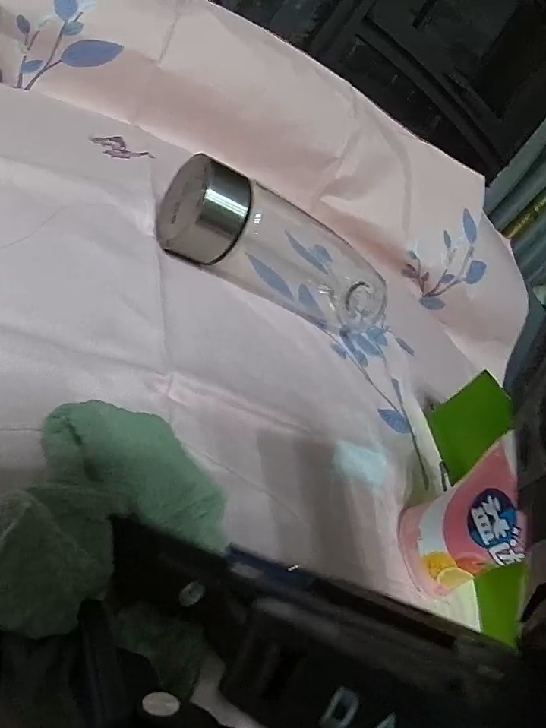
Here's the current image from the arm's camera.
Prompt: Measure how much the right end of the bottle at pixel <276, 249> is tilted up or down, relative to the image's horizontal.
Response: 30° down

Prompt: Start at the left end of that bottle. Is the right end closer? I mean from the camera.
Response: Nope

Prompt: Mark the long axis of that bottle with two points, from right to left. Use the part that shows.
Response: <381, 318> and <164, 194>

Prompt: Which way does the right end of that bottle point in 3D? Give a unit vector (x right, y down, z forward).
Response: x=0.67, y=0.24, z=0.70

